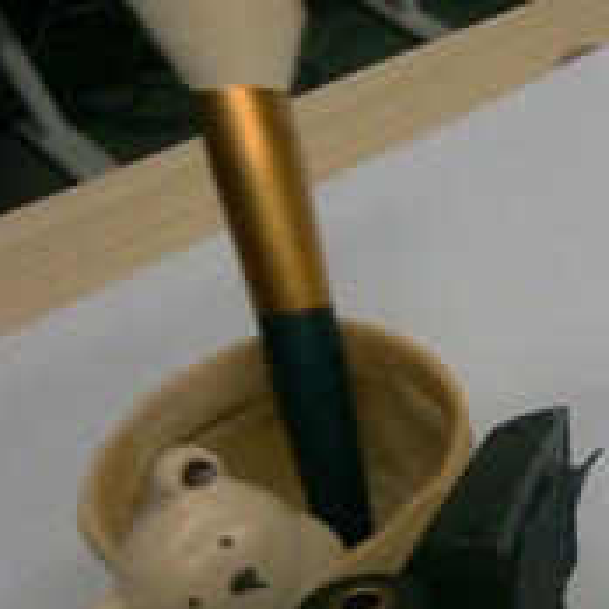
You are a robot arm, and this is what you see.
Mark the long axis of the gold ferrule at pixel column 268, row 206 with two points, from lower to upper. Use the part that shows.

column 296, row 312 and column 239, row 90

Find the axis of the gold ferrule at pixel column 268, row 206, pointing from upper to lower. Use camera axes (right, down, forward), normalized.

x=0.20, y=0.98, z=0.06

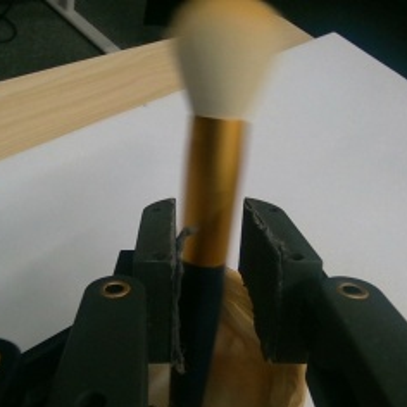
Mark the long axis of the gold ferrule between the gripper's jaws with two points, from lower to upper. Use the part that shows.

column 204, row 266 and column 221, row 117

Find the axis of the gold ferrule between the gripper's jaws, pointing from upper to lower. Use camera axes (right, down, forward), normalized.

x=-0.10, y=0.95, z=0.29

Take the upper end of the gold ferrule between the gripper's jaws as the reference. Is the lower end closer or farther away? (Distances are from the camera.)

Farther away

